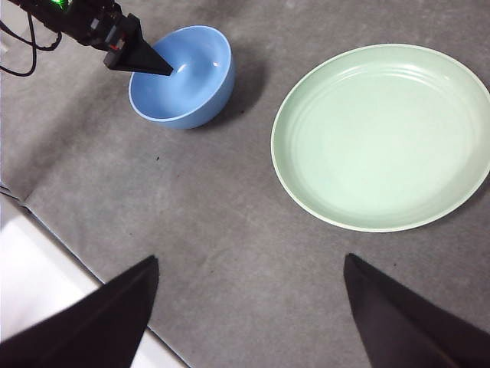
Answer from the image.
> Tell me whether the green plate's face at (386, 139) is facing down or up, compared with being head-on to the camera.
up
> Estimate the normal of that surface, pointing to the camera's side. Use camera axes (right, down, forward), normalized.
(-0.36, -0.37, -0.86)
